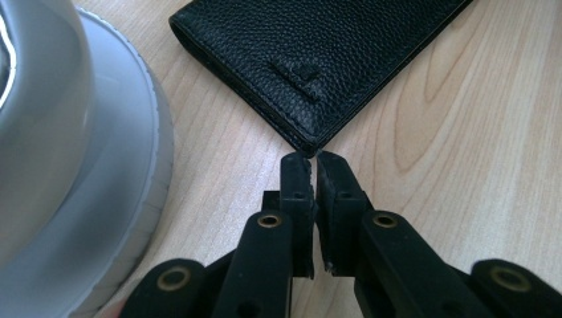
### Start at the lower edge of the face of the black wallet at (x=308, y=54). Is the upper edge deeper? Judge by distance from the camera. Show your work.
Normal (right, down, forward): (0.02, -0.32, -0.95)
Result: yes

